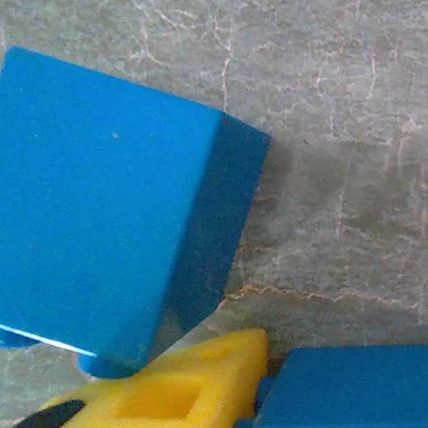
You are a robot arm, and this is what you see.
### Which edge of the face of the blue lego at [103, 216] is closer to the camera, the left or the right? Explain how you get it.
Normal (right, down, forward): x=-0.34, y=0.06, z=-0.94
Result: The right edge.

